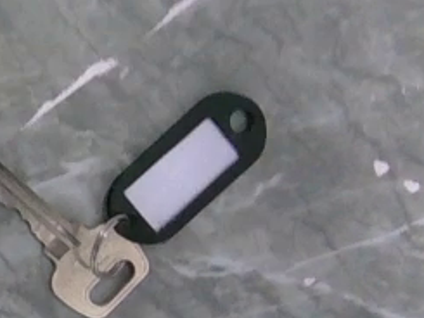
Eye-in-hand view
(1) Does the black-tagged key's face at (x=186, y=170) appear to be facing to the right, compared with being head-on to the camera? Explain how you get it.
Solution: Normal (right, down, forward): [0.50, 0.04, -0.86]
Result: yes
